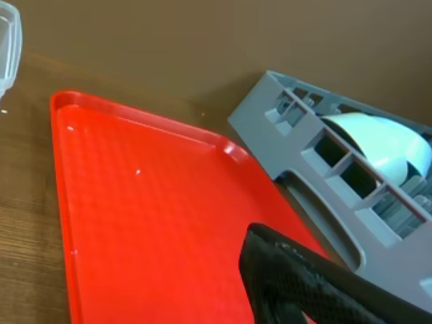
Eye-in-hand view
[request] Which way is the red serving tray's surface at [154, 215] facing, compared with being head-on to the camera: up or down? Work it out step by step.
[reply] Normal (right, down, forward): [0.52, -0.74, -0.42]
Result: Up
